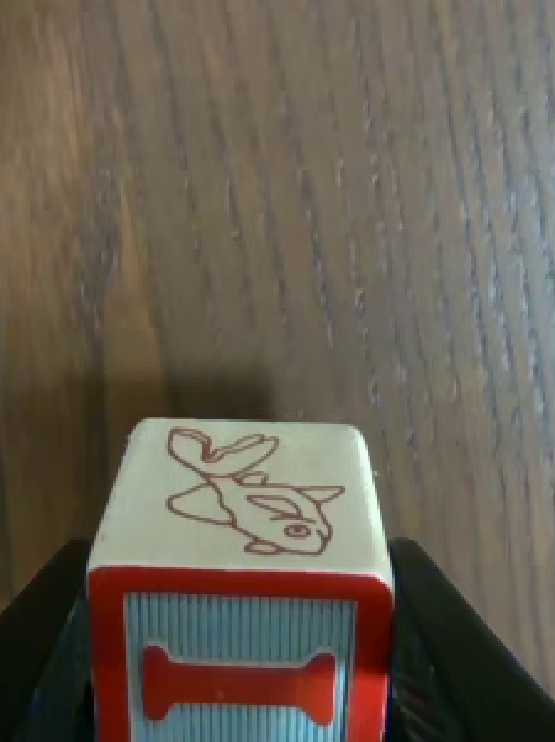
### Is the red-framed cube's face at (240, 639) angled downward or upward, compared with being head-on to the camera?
Down

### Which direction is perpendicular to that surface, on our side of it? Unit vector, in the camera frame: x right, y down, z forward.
x=0.02, y=0.38, z=-0.93

